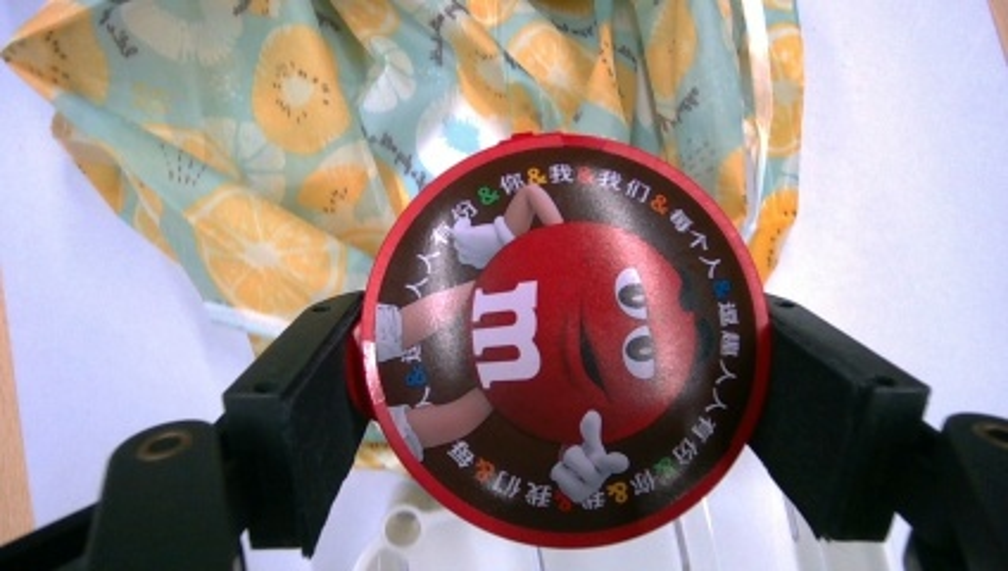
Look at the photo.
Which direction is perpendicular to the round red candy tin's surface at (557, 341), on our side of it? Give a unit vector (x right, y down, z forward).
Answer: x=0.00, y=-0.02, z=-1.00
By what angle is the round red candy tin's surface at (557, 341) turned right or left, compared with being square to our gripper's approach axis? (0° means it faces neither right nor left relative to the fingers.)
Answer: 0 deg
